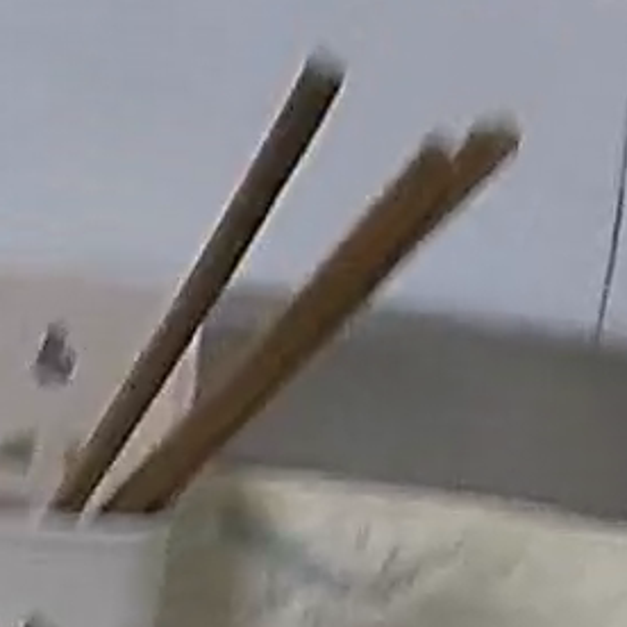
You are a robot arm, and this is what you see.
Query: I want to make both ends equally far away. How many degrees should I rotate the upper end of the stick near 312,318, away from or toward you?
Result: Turn it away from me by 32°.
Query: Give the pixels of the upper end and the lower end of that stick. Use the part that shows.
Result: 495,109 and 119,522
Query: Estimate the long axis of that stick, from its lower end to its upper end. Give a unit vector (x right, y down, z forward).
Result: [0.59, -0.62, -0.51]
